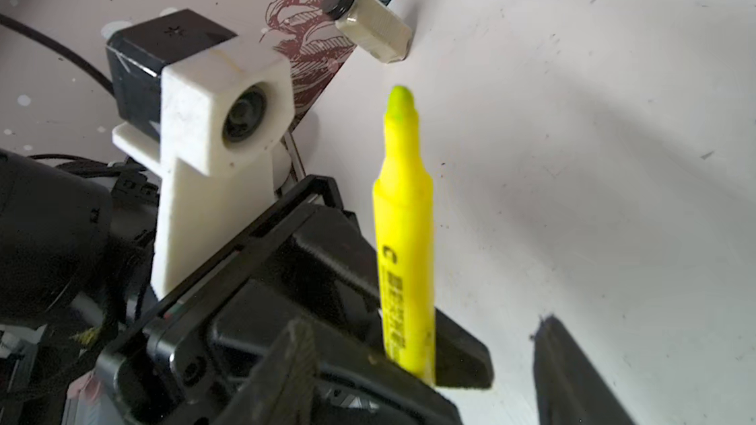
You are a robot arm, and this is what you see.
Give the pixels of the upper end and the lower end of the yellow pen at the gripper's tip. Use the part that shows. [400, 85] and [407, 386]
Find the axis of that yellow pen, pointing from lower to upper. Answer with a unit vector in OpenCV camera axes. x=-0.05, y=-0.79, z=-0.62
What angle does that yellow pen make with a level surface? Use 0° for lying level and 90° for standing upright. 42°
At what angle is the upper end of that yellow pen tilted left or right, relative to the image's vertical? 1° left
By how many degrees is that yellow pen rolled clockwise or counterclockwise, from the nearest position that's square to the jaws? 0°
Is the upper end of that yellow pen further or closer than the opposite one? Closer
